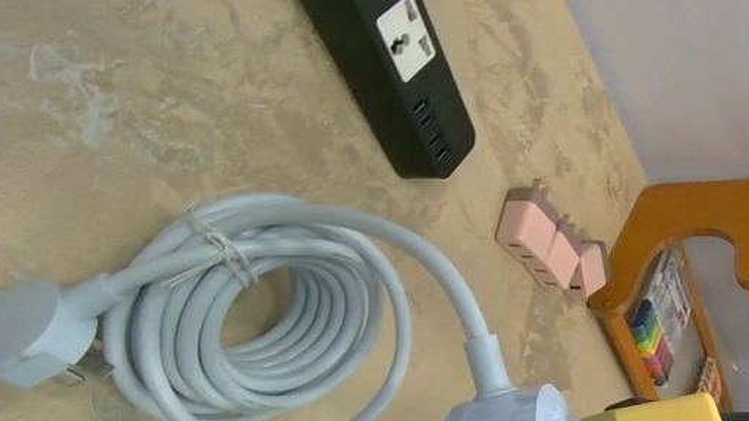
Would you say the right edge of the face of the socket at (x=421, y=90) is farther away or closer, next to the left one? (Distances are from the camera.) Farther away
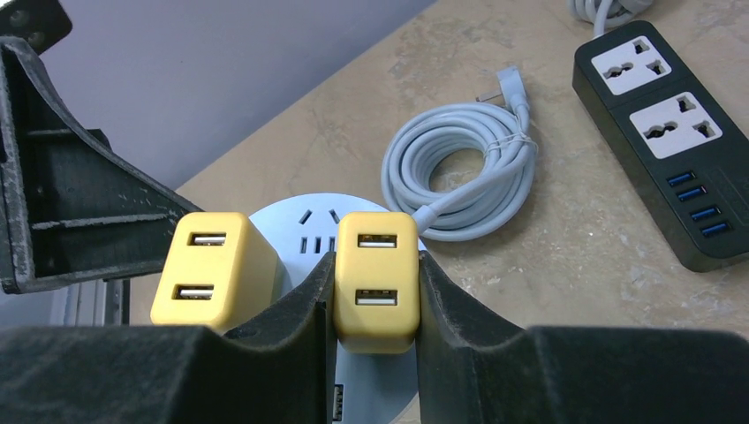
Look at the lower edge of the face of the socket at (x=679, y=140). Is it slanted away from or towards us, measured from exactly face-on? Towards
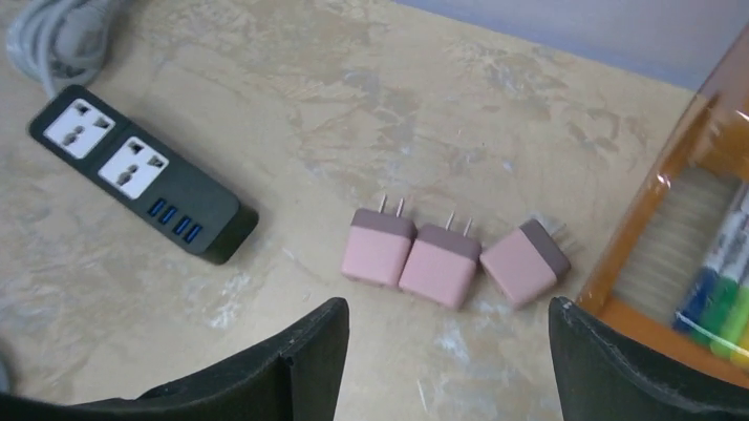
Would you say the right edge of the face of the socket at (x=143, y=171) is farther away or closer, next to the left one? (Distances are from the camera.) Closer
